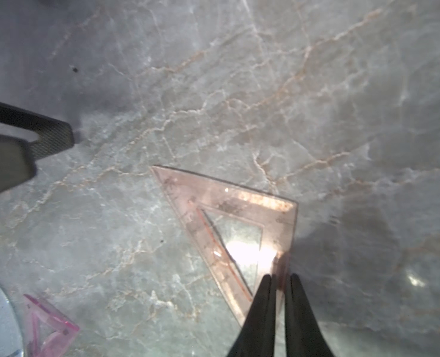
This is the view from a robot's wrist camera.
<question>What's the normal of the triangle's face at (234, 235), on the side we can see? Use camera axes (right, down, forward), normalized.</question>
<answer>(-0.56, 0.15, -0.81)</answer>
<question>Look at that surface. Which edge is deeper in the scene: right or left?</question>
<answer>The left edge</answer>
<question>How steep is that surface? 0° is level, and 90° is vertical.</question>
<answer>1°</answer>
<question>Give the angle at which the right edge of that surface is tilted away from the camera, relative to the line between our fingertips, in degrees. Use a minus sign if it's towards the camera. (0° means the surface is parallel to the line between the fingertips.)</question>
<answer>-18</answer>
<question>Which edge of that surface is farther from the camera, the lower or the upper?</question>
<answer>The lower edge</answer>
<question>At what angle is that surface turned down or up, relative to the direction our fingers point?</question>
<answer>18° up</answer>
